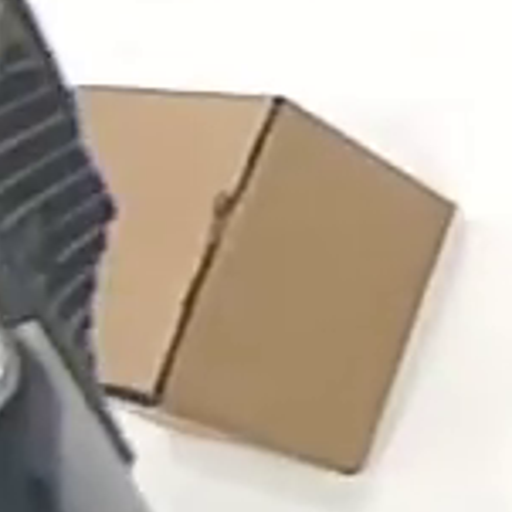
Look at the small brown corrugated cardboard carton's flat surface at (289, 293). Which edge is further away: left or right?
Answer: right
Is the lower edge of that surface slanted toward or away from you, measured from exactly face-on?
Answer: away
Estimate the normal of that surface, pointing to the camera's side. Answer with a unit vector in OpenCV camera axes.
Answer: x=0.59, y=0.15, z=-0.79
